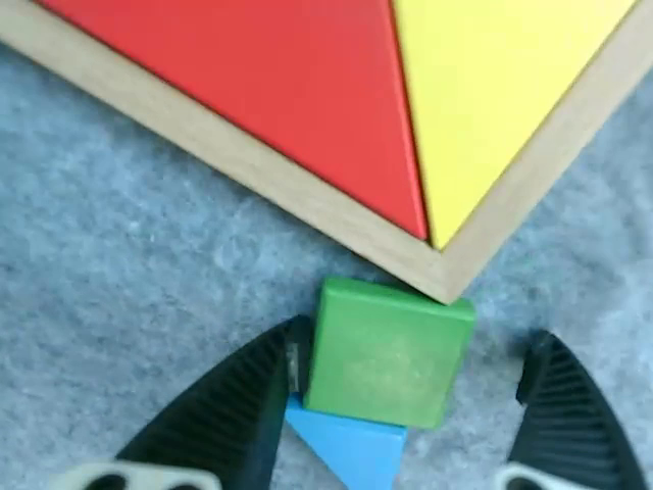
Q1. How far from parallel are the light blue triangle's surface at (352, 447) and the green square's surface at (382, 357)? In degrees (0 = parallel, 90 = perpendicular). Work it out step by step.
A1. Normal (right, down, forward): (-0.08, 0.38, -0.92)
Other normal: (-0.05, 0.36, -0.93)
Result: 2 deg.

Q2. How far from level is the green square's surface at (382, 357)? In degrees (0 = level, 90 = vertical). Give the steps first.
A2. Normal (right, down, forward): (-0.05, 0.36, -0.93)
Up: (-0.05, 0.36, -0.93)
Result: 0 deg.

